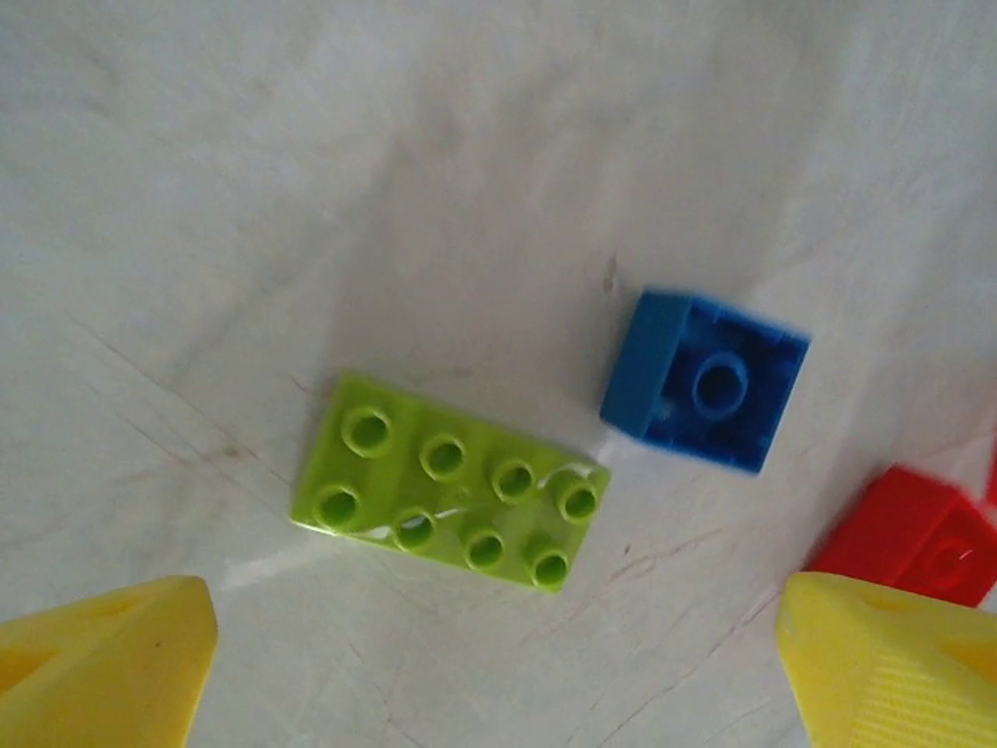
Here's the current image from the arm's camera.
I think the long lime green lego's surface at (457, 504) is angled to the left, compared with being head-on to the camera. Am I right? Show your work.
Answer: Normal (right, down, forward): (0.32, 0.15, -0.94)
Result: Nope
